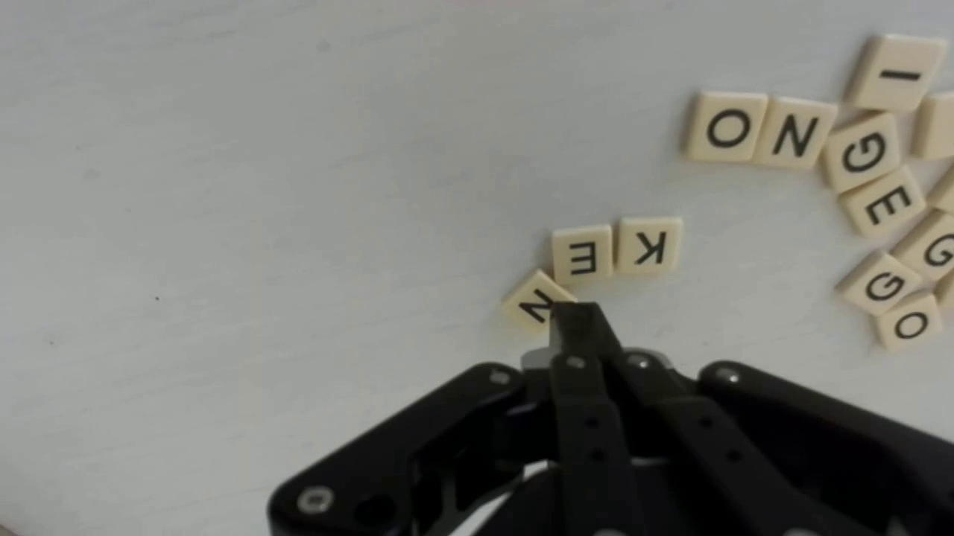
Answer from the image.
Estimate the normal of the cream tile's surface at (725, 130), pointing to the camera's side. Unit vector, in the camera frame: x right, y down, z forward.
(0.01, 0.50, -0.87)
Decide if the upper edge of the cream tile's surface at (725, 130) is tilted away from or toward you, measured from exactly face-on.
toward me
